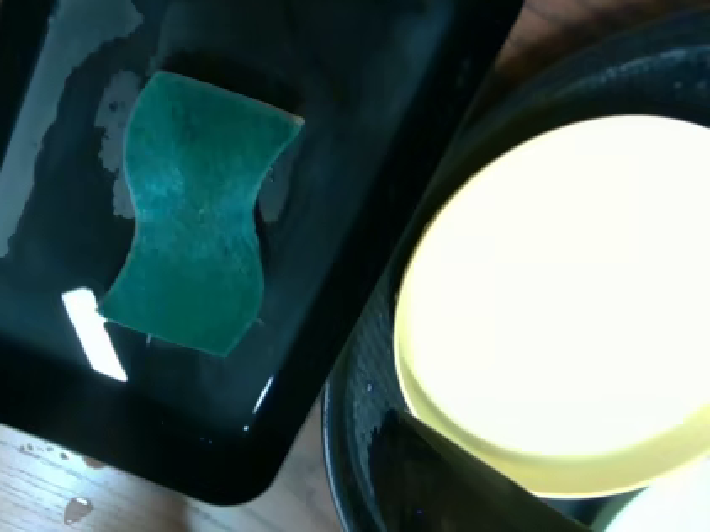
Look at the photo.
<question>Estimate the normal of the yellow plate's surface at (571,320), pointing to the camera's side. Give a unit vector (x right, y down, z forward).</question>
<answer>x=0.26, y=0.26, z=-0.93</answer>
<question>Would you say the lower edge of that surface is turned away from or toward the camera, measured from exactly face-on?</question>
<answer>Away from the camera</answer>
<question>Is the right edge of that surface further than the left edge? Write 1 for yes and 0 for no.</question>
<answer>1</answer>
